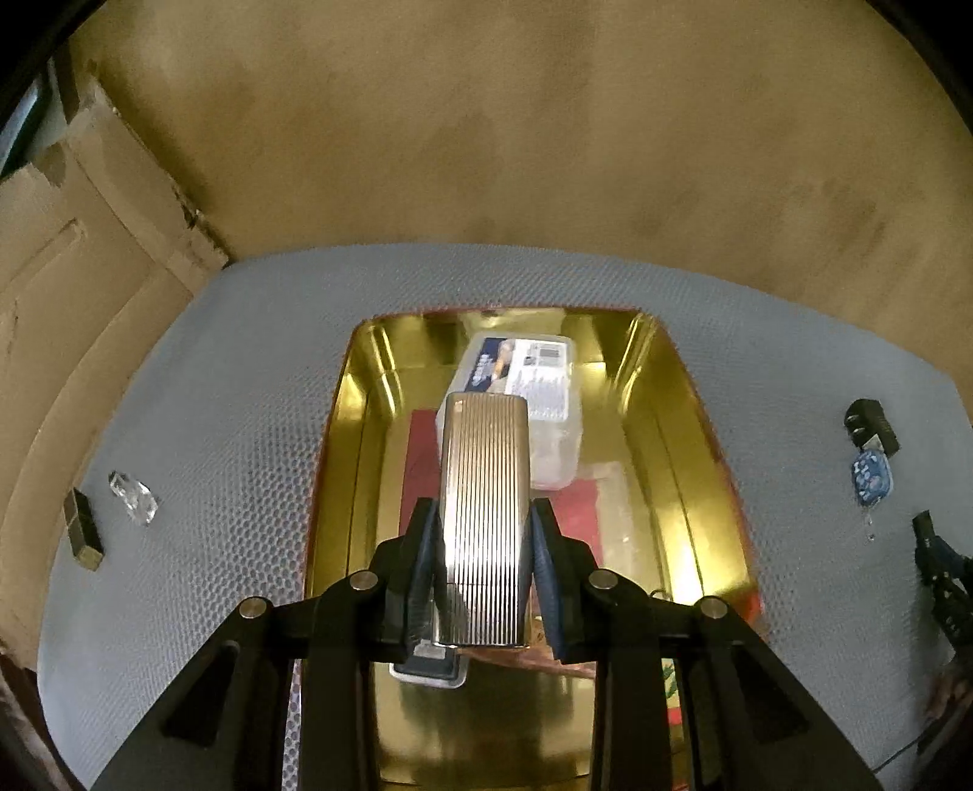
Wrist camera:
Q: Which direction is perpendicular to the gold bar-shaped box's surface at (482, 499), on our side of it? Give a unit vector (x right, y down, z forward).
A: (-0.01, -0.52, -0.86)
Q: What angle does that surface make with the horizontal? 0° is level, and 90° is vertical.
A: 6°
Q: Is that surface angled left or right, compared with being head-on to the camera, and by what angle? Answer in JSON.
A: {"direction": "left", "degrees": 1}
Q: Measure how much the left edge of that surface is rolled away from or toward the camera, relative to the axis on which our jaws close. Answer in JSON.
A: {"direction": "away", "degrees": 1}
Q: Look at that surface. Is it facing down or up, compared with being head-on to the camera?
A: up
